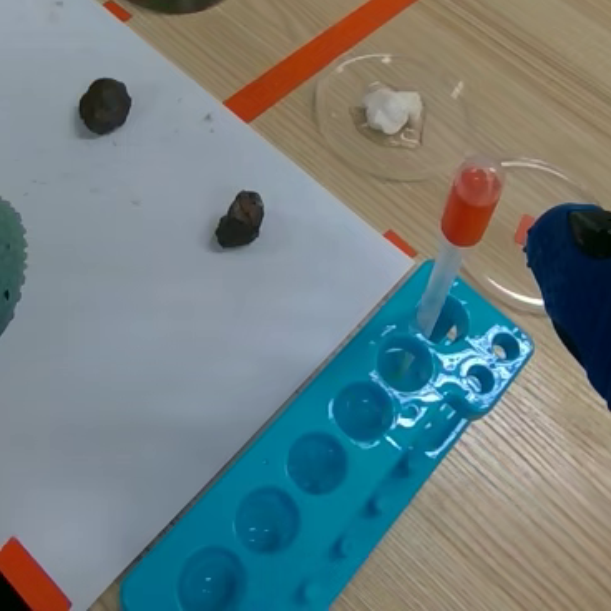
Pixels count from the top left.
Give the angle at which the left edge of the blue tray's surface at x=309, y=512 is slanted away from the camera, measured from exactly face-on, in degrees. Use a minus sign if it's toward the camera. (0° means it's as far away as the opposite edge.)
-6
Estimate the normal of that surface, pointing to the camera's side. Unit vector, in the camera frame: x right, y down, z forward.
x=0.11, y=-0.37, z=-0.92
